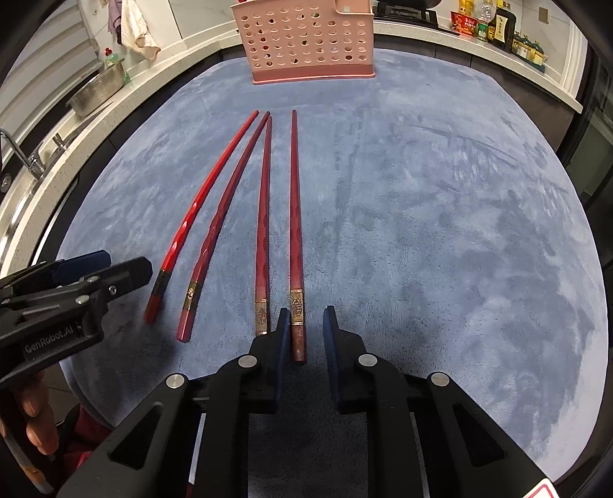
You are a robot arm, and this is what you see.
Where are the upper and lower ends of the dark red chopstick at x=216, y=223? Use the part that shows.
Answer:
x=268, y=112 and x=182, y=341
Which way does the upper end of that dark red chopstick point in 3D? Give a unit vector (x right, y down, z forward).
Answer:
(0.14, -0.88, 0.46)
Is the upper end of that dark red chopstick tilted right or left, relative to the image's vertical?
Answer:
right
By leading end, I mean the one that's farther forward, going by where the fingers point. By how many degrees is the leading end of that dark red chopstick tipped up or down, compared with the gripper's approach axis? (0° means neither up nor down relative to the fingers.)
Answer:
49° up
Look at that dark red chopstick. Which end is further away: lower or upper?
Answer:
upper
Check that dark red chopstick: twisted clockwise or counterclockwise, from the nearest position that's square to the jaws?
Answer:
clockwise
